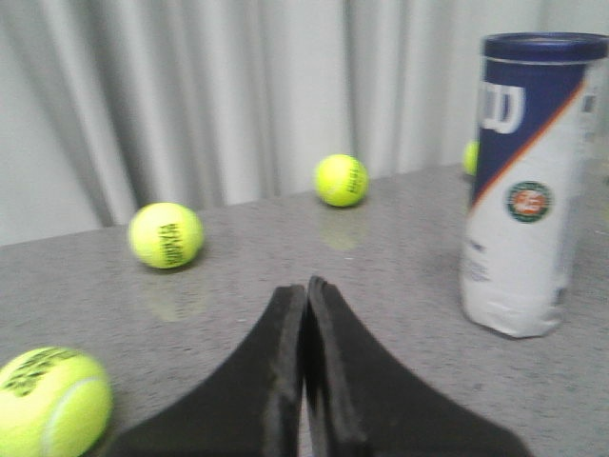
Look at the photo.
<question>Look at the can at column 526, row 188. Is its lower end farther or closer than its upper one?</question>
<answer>Farther</answer>
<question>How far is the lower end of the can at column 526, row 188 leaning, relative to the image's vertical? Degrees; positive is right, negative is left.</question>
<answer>-7</answer>
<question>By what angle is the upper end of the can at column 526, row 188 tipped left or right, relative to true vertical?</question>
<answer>1 degree left</answer>
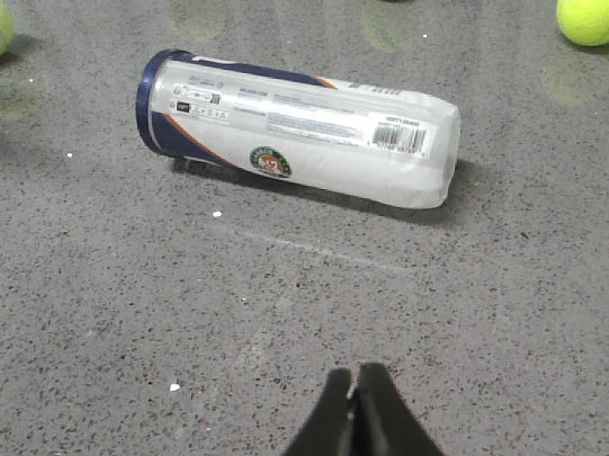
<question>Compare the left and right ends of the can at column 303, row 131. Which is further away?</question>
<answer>The left end</answer>
